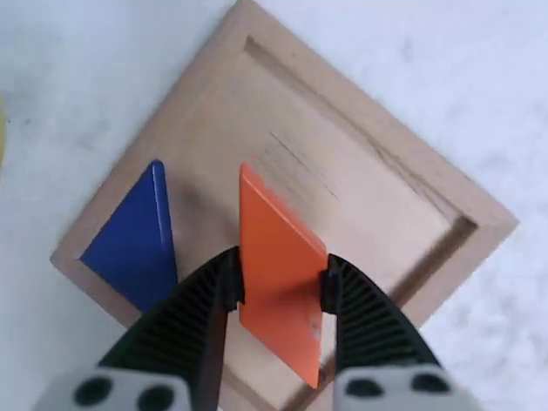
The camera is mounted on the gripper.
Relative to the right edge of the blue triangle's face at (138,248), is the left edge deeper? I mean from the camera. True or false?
true

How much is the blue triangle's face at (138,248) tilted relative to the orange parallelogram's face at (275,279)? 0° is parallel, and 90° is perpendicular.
13 degrees

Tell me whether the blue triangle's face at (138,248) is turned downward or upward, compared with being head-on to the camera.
downward

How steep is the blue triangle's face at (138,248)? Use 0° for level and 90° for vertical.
3 degrees

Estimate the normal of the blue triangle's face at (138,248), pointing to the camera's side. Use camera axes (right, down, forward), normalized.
[-0.11, 0.18, -0.98]

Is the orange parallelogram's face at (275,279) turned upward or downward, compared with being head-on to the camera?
downward

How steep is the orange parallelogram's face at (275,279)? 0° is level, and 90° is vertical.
15 degrees

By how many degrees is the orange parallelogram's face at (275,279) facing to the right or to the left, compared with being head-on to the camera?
to the left by 8 degrees

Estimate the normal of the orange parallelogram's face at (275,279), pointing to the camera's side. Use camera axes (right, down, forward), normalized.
[-0.12, 0.39, -0.91]

